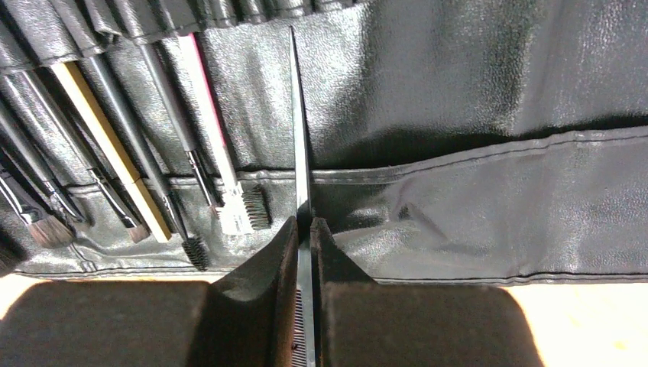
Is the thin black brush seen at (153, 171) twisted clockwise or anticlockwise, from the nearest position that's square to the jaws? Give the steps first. Ends: upper (94, 56); lower (204, 270)
Axis, lower to upper (right, down, forward): (-0.19, -0.84, -0.51)
Fingers: (0.00, -0.77, 0.64)
Result: Anticlockwise.
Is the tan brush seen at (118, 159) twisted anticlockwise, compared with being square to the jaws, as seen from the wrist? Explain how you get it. Ends: upper (62, 63); lower (166, 241)
Axis, lower to upper (right, down, forward): (-0.19, -0.83, -0.52)
Fingers: (0.00, -0.77, 0.64)
Result: Yes.
